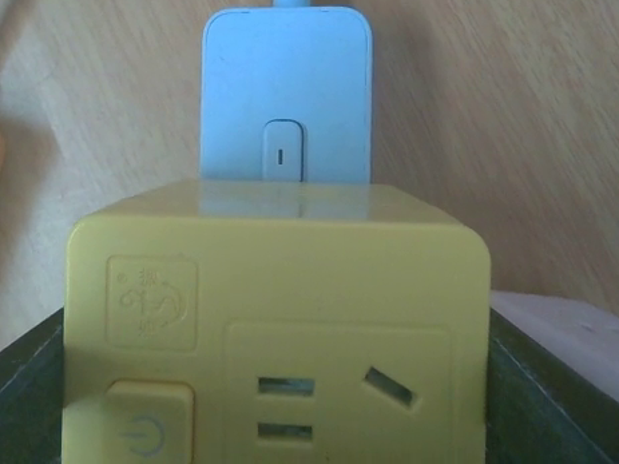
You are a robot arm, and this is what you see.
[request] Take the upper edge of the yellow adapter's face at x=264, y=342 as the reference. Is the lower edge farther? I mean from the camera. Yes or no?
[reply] yes
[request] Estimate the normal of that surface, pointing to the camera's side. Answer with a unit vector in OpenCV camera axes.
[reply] x=0.04, y=0.14, z=-0.99
